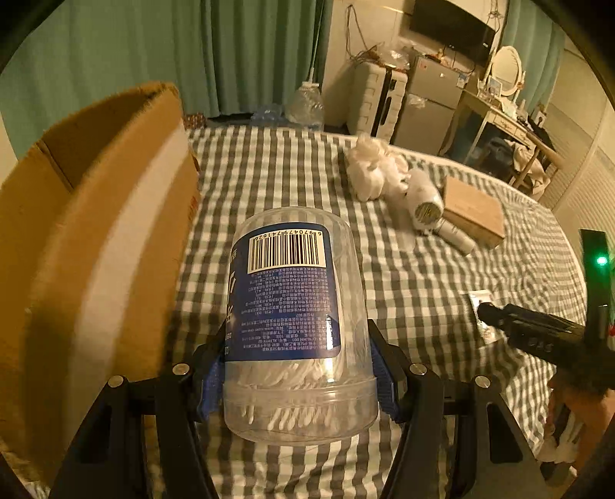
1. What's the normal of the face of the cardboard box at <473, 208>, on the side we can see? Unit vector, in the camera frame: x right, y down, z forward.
[-0.05, -0.47, -0.88]
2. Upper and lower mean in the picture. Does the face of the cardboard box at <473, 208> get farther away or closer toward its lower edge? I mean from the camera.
Closer
